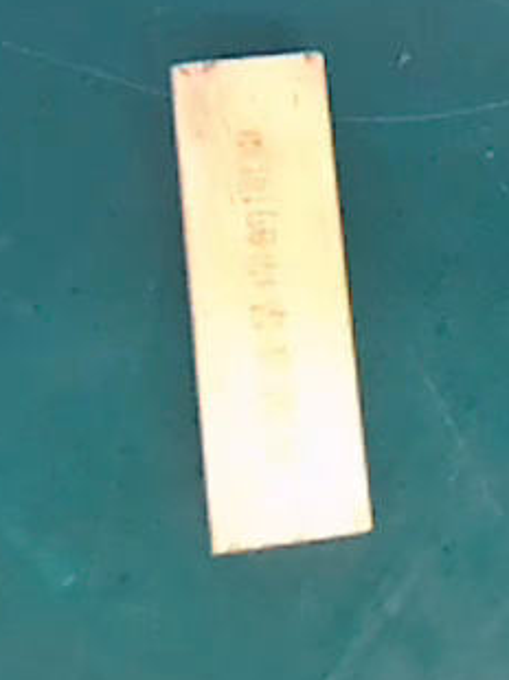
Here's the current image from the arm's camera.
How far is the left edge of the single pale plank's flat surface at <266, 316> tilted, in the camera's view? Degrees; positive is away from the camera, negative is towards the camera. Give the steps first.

Normal (right, down, forward): [-0.05, -0.11, -0.99]
Result: 3

